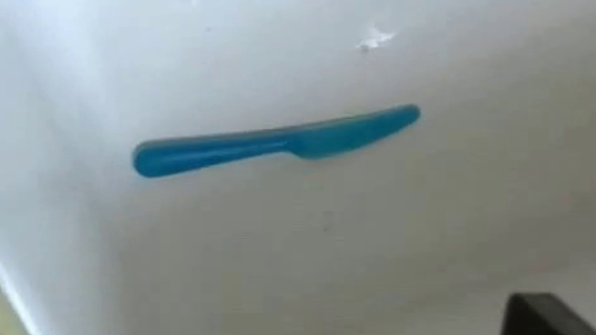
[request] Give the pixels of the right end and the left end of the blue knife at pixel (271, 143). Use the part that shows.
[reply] (421, 124) and (131, 161)
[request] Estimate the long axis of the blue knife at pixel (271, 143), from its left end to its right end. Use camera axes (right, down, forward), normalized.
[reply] x=0.97, y=-0.12, z=0.21
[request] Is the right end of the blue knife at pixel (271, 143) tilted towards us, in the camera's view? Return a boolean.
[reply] false
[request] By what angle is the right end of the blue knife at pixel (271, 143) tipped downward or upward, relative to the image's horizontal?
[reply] up by 7 degrees
